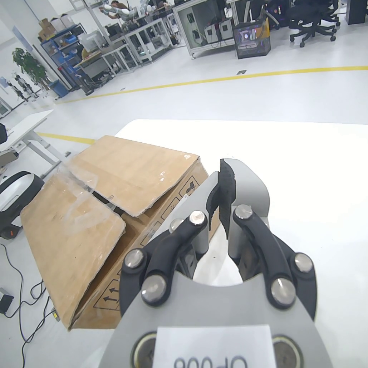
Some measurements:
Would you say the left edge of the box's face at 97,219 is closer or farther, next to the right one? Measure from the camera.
Farther
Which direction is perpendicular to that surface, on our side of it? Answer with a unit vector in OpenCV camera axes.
(-0.45, -0.56, -0.69)
